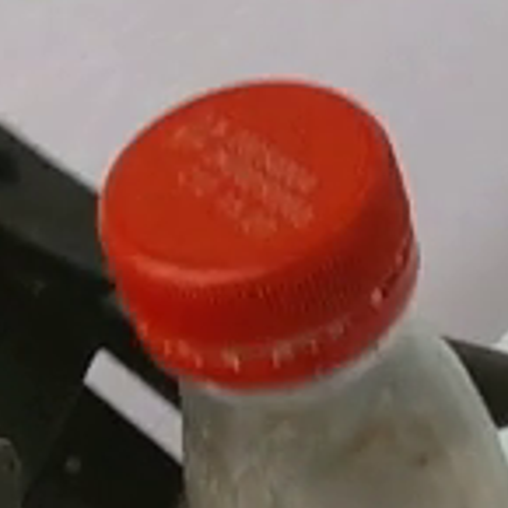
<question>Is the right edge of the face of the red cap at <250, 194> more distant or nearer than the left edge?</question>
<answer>nearer</answer>
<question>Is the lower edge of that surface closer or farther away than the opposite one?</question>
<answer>closer</answer>
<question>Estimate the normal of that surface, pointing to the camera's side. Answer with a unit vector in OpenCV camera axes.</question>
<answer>x=-0.21, y=-0.65, z=-0.73</answer>
